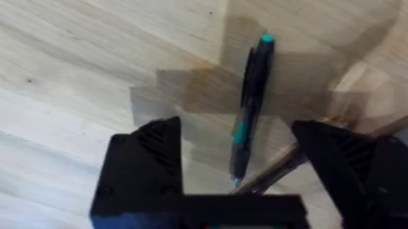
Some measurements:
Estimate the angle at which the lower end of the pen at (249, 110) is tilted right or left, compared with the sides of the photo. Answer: left by 12 deg
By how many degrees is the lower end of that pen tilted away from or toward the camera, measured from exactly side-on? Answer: away by 37 deg
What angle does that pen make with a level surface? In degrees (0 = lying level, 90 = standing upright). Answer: 1 deg
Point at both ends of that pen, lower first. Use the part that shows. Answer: (233, 185) and (266, 33)
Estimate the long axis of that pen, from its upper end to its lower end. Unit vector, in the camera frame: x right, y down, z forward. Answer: x=-0.07, y=0.81, z=0.59
